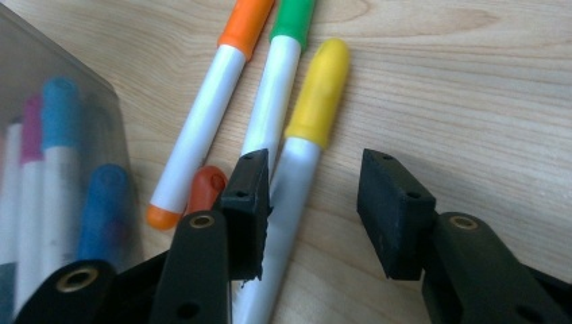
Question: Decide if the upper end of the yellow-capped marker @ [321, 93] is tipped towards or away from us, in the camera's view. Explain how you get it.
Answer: Ends: upper [338, 39]; lower [304, 143]
Axis, lower to upper (right, down, forward): x=0.31, y=-0.94, z=0.16
Result: away from us

